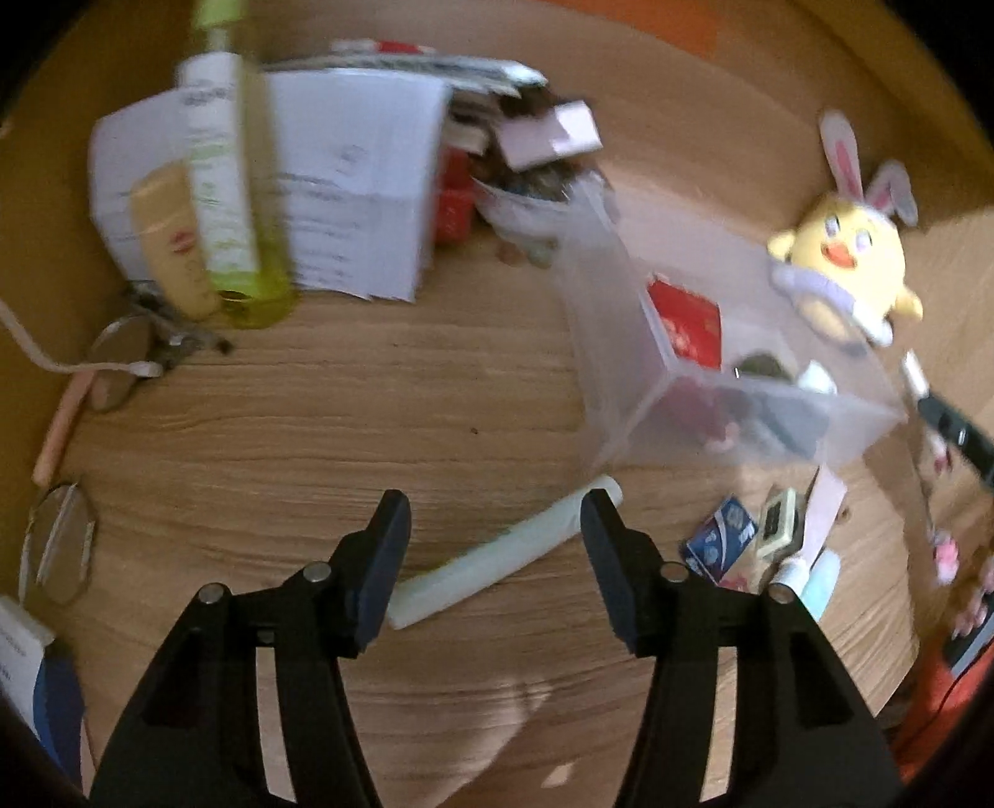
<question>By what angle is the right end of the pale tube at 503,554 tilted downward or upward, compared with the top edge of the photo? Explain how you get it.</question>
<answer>Ends: right 614,479; left 387,619
Result: up by 32 degrees</answer>
